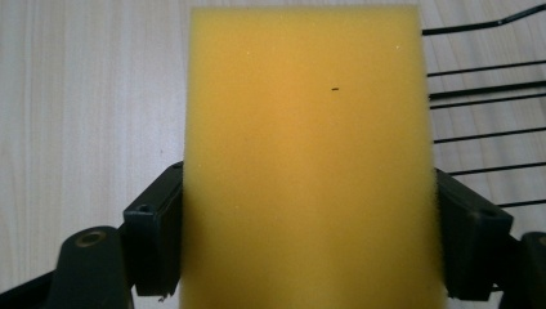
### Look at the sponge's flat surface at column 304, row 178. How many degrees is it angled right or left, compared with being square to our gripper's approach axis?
0°.

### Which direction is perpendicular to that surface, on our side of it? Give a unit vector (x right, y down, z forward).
x=0.01, y=-0.07, z=-1.00

